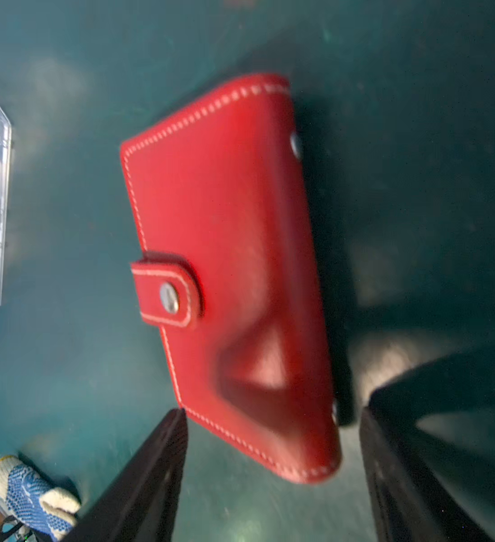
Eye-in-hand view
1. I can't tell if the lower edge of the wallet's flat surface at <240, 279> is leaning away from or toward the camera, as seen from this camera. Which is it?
Away from the camera.
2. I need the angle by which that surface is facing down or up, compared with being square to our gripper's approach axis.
11 deg up.
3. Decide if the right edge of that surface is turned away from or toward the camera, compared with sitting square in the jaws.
Toward the camera.
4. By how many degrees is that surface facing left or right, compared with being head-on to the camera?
43 deg left.
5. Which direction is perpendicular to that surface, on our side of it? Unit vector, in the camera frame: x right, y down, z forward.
x=-0.65, y=0.23, z=-0.72
